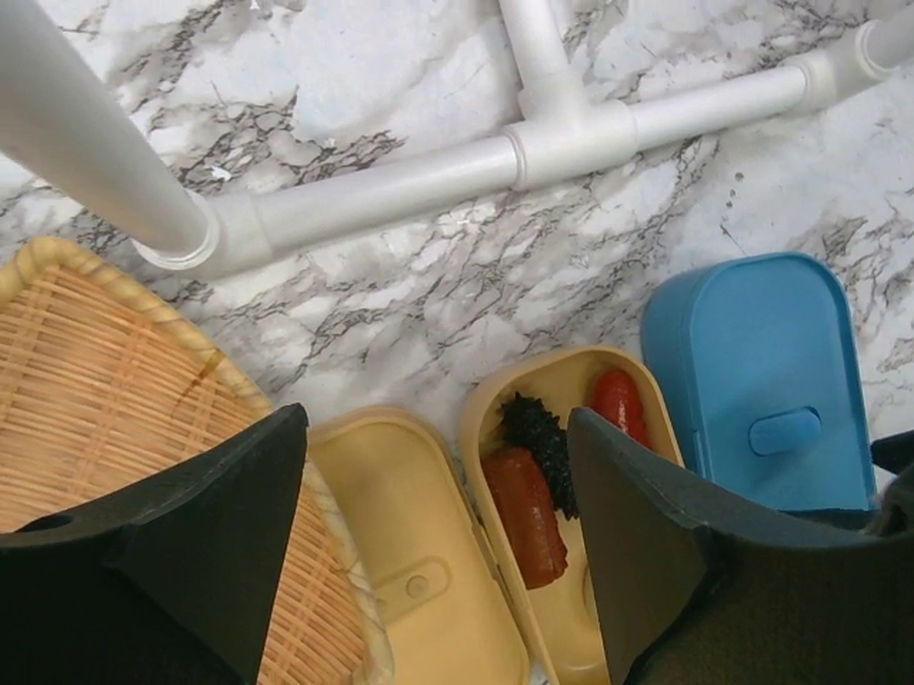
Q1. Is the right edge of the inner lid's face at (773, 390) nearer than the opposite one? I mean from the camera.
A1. no

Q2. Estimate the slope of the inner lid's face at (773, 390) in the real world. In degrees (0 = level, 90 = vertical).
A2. 1°

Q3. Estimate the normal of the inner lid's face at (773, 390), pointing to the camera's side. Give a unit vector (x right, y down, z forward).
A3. (0.24, -0.02, -0.97)

